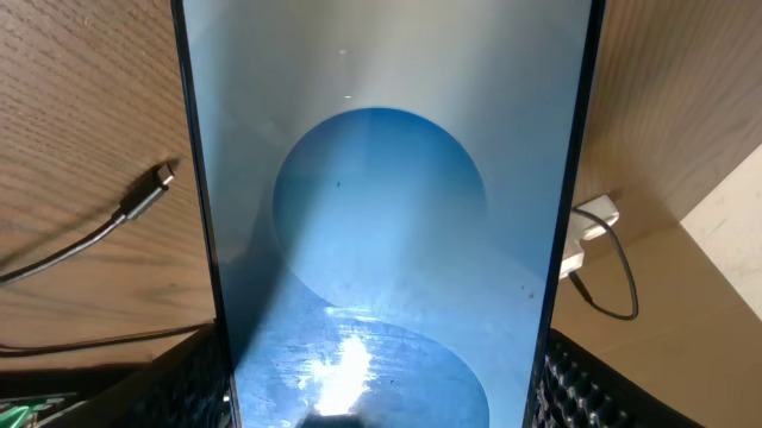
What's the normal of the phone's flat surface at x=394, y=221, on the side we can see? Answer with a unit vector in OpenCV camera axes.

[-0.03, 0.30, -0.95]

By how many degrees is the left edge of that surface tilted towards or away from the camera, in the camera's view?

0°.

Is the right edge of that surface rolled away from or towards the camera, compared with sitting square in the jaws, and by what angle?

Towards by 1°.

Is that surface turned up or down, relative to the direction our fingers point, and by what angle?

Up by 8°.

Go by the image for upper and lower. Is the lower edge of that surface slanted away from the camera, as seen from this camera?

Yes.

